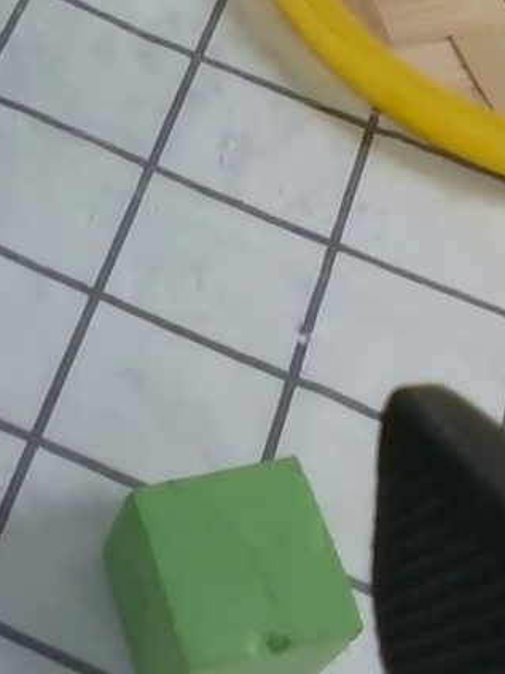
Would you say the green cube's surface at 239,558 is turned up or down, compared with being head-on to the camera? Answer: up
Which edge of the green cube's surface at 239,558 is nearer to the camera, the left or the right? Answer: left
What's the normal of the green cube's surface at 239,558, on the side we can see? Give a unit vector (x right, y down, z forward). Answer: [0.26, -0.46, -0.85]
